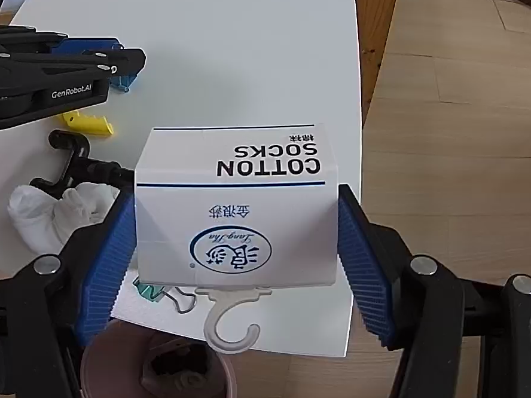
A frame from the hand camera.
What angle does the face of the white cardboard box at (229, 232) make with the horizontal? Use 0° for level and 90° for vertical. 31 degrees
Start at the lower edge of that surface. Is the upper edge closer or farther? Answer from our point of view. closer
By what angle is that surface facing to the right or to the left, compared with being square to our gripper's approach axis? 5 degrees left
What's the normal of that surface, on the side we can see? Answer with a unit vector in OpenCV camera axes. x=0.02, y=0.23, z=-0.97
